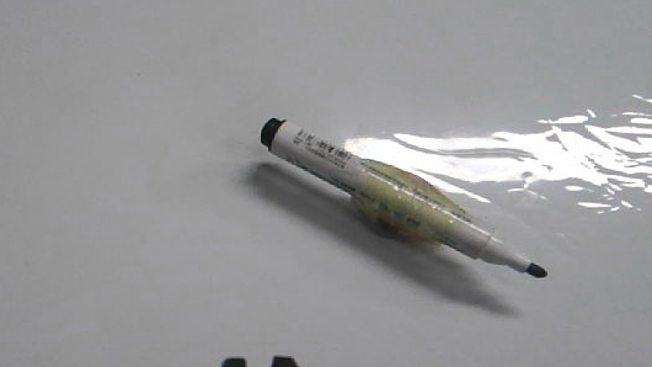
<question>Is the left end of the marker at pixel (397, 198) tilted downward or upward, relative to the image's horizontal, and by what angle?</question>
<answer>28° up</answer>
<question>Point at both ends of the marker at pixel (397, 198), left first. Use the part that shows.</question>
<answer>(263, 126) and (544, 277)</answer>
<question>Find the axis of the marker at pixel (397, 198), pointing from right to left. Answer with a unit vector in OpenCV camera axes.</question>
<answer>x=-0.87, y=-0.48, z=0.13</answer>
